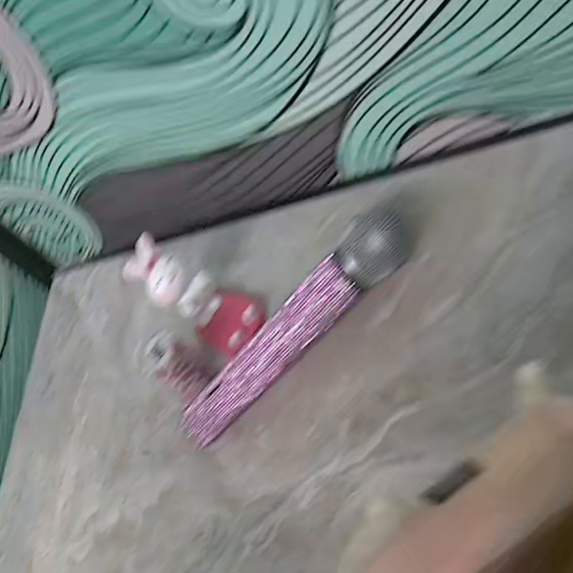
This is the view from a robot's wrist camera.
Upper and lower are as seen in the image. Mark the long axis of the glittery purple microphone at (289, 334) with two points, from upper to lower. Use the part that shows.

(400, 217) and (191, 438)

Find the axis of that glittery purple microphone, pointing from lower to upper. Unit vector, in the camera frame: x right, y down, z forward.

[0.71, -0.69, -0.11]

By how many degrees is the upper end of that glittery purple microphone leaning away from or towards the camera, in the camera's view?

towards the camera by 9°

